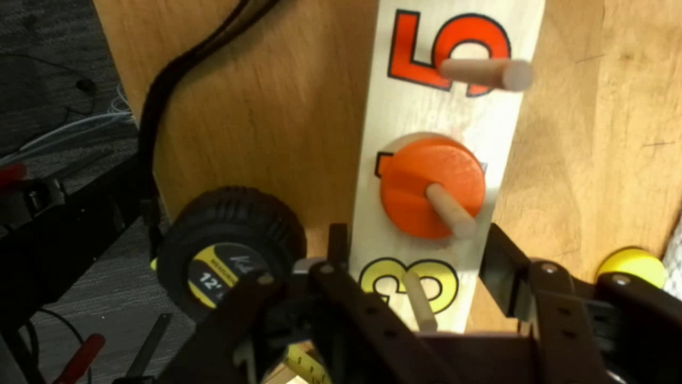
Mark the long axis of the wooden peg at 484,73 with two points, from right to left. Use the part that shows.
532,77 and 438,68

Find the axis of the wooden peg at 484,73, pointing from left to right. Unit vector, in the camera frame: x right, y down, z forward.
x=0.05, y=0.32, z=-0.94

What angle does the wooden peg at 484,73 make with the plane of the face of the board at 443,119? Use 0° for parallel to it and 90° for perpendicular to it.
87°

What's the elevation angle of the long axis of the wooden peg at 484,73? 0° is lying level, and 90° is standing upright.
87°

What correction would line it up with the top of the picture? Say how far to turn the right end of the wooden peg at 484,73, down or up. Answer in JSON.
{"turn": "up", "degrees": 5}

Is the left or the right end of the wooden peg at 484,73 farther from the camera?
left

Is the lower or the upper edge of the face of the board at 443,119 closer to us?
upper

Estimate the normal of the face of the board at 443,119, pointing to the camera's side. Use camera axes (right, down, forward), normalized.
x=0.00, y=0.33, z=-0.94

